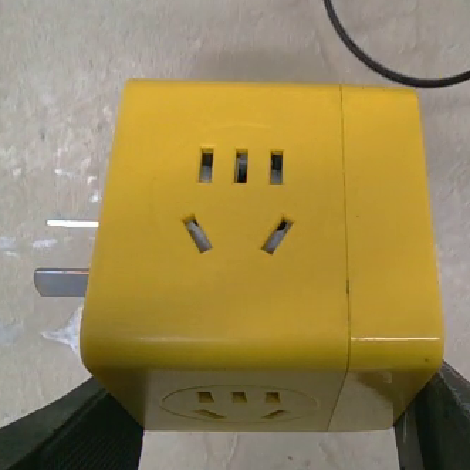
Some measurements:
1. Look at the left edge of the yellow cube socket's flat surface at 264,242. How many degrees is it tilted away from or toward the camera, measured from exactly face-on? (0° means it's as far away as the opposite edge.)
away from the camera by 1 degree
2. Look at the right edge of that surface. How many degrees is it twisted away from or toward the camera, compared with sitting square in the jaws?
away from the camera by 2 degrees
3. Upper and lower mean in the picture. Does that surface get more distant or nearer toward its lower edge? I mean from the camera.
nearer
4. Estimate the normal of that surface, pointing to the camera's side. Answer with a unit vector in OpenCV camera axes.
[-0.06, -0.41, -0.91]
